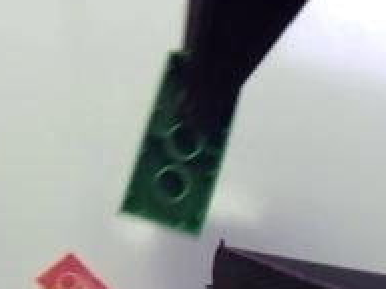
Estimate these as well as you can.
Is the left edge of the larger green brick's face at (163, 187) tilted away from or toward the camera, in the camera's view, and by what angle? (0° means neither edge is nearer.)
7 degrees toward
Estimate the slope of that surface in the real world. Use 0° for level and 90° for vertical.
39 degrees
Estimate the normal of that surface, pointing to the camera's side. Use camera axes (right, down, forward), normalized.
x=0.19, y=0.01, z=-0.98
